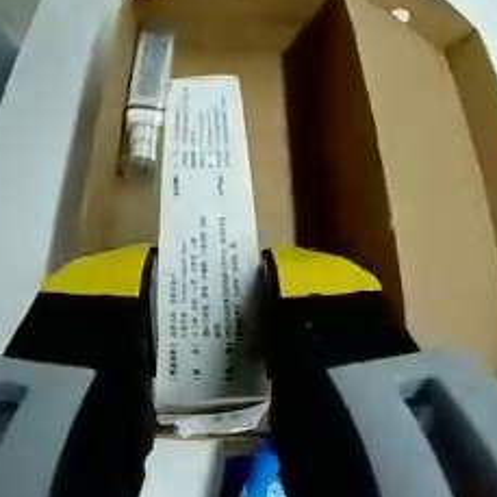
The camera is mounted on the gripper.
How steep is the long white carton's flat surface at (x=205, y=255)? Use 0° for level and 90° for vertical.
12°

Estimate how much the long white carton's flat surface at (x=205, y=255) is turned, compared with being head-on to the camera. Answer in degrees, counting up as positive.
26

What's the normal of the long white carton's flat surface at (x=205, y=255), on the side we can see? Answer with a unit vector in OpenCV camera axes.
(0.06, -0.45, -0.89)

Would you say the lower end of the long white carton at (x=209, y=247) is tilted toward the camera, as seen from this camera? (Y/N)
Y

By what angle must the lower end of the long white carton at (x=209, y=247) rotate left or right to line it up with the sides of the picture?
0°

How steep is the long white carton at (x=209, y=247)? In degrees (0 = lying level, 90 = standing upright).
11°

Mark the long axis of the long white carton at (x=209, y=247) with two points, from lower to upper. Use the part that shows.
(x=209, y=413) and (x=208, y=77)

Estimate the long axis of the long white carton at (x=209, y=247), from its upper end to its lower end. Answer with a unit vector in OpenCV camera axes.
(0.06, 0.89, -0.44)

